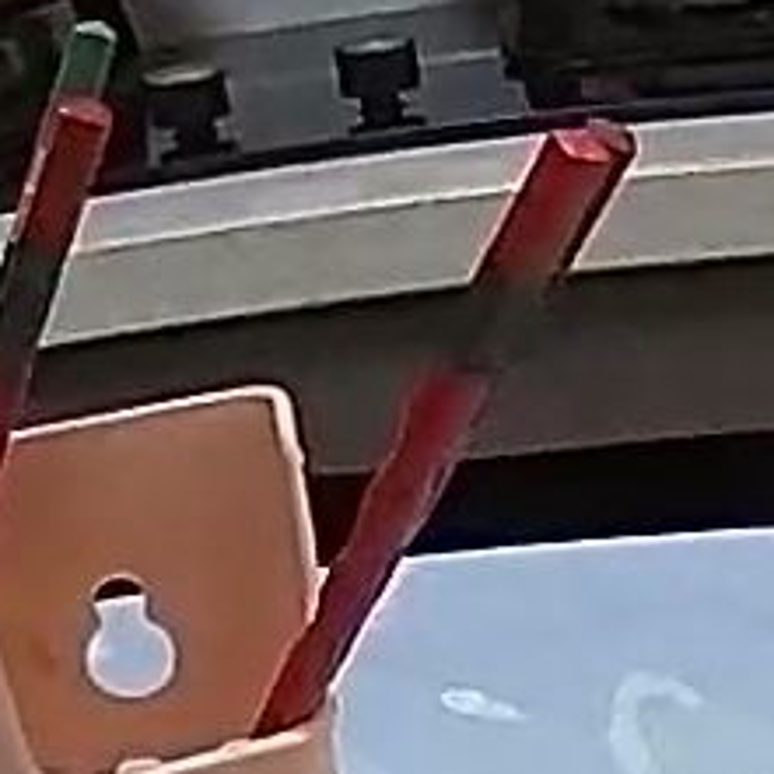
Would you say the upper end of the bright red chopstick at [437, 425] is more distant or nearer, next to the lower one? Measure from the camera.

Nearer.

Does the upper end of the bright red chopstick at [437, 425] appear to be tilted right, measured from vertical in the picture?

Yep.

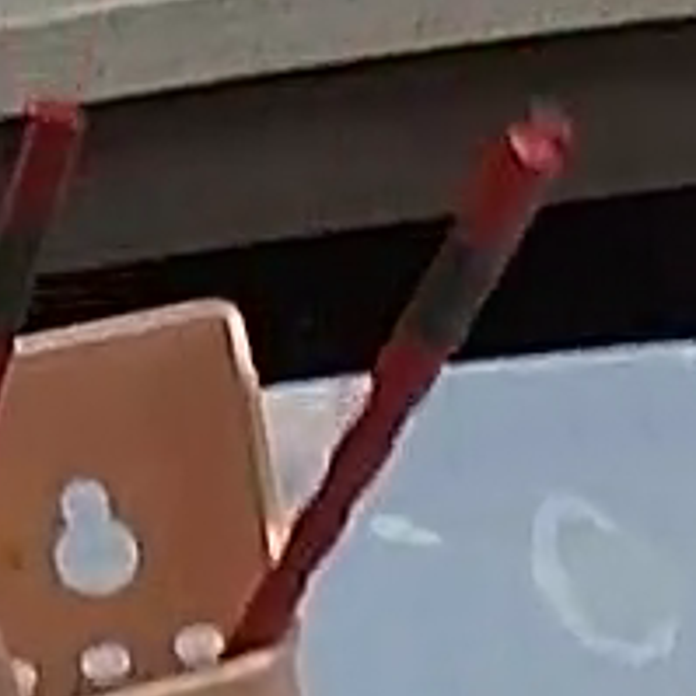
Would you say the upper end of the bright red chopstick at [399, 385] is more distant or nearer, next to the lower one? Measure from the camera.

Nearer.

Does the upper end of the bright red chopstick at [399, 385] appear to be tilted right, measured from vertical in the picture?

Yep.

